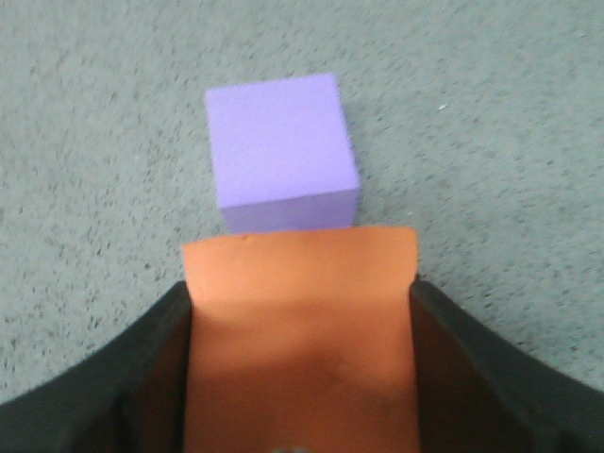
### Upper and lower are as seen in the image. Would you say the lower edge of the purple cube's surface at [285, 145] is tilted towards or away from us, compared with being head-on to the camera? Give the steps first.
Normal (right, down, forward): (-0.04, -0.34, -0.94)
Result: towards

